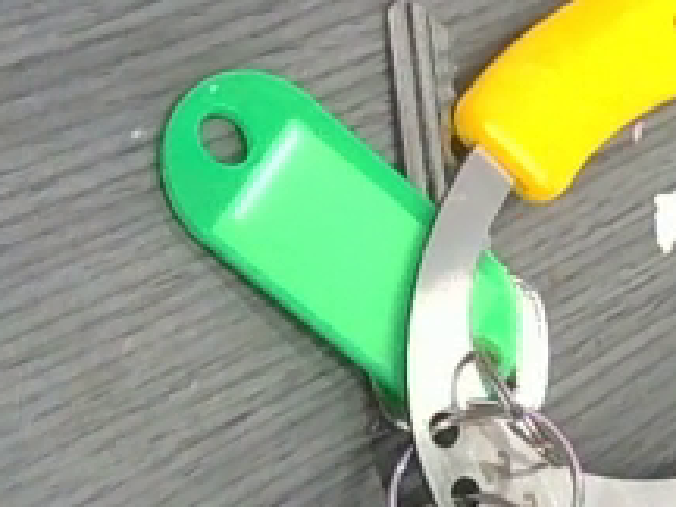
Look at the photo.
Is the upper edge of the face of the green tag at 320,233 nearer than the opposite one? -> No.
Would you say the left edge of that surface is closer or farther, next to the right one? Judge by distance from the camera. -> Closer.
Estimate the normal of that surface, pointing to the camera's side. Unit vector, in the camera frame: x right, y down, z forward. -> x=0.46, y=-0.21, z=-0.86
